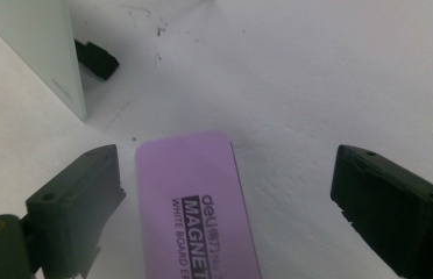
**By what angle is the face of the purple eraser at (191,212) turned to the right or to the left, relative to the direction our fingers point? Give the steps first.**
Normal (right, down, forward): [0.01, -0.33, -0.94]
Fingers: [-0.05, -0.31, 0.95]
Result: left by 3°

